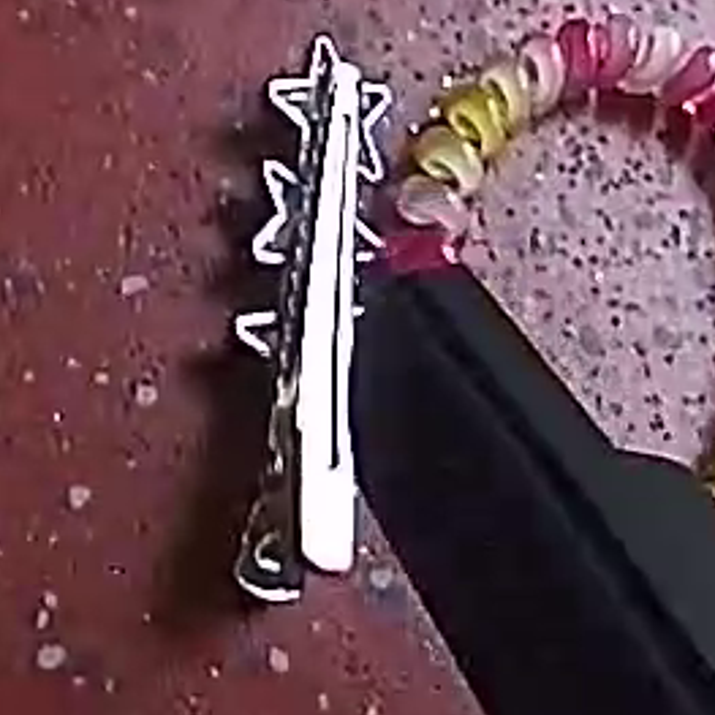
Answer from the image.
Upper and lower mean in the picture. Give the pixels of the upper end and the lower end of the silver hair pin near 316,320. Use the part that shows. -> 328,36 and 291,603
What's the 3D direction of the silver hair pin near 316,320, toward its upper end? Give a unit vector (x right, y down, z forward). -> (0.02, -0.88, 0.47)
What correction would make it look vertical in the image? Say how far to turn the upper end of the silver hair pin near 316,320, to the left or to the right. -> turn it to the left by 4 deg
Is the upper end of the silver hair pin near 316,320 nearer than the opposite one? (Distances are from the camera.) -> no
